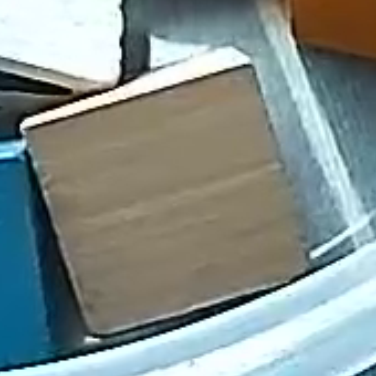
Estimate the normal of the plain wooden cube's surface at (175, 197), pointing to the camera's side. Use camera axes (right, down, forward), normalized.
x=0.07, y=0.20, z=-0.98
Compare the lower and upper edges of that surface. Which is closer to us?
The upper edge.
